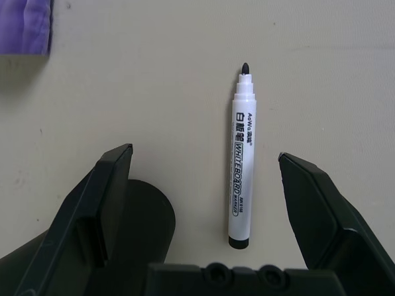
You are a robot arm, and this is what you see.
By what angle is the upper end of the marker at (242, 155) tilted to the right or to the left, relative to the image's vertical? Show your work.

Ends: upper (246, 63); lower (237, 248)
Result: 3° to the right

